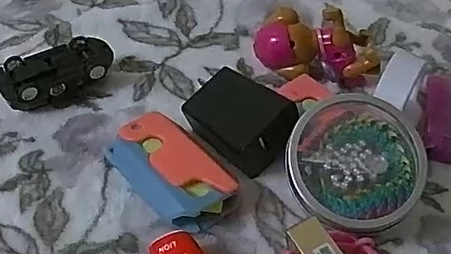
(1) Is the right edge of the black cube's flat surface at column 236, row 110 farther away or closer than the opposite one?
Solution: Closer
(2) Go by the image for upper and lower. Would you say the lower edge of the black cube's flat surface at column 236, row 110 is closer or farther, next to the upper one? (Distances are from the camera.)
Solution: Closer
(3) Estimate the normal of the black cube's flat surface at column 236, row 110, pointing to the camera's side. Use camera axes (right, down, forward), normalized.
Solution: [-0.26, -0.60, -0.76]
